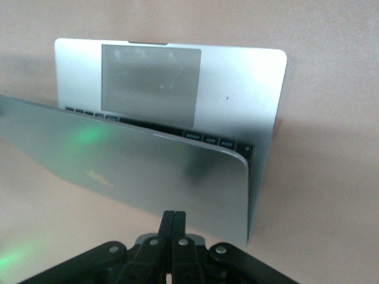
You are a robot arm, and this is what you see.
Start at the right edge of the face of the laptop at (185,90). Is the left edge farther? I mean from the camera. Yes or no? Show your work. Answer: Normal (right, down, forward): (-0.41, 0.19, -0.89)
Result: yes
